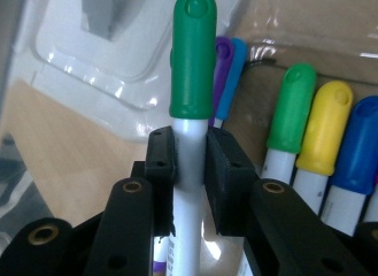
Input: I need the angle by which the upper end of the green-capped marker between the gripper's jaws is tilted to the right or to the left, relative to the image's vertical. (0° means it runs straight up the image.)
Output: 2 deg right
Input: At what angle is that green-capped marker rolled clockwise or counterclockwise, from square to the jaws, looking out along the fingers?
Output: 1 deg CW
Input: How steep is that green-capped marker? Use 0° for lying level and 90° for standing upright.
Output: 8 deg
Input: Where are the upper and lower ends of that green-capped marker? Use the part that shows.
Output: (196,0) and (192,119)
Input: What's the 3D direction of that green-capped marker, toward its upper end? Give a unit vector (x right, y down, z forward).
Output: x=0.03, y=-0.99, z=-0.15
